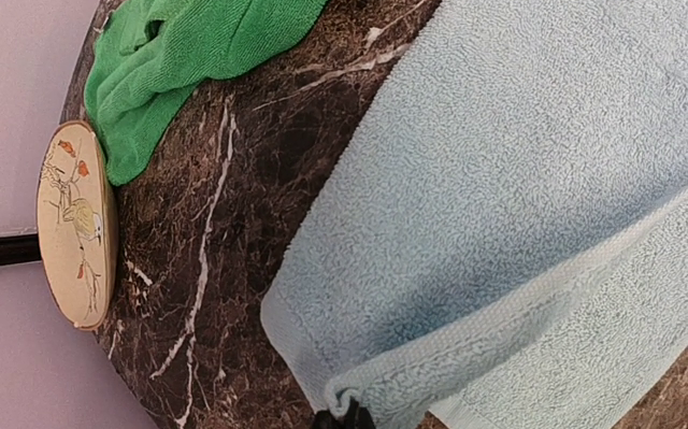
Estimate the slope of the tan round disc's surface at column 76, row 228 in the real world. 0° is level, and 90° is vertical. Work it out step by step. Normal (right, down, forward): [-0.44, 0.03, -0.90]
Up: [-0.45, 0.04, -0.89]
Result: 1°.
